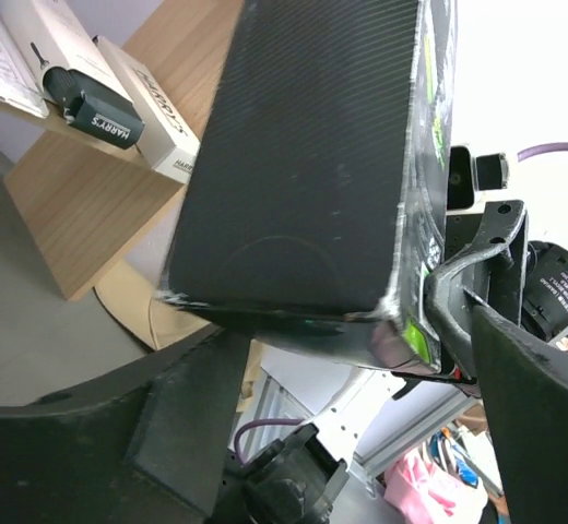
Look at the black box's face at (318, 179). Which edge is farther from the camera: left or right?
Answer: Left
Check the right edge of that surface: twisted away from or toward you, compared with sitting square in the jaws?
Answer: Toward
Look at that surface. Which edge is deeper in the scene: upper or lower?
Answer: Upper
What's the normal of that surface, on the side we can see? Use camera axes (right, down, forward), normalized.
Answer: x=-0.38, y=-0.33, z=-0.87
